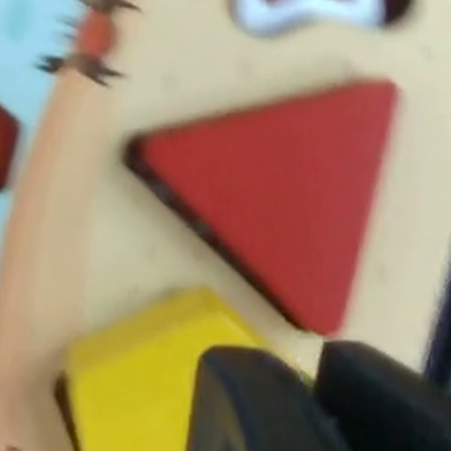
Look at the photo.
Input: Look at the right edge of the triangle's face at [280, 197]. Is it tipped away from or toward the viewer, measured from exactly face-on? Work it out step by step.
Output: Normal (right, down, forward): (0.20, 0.05, -0.98)
Result: away from the viewer
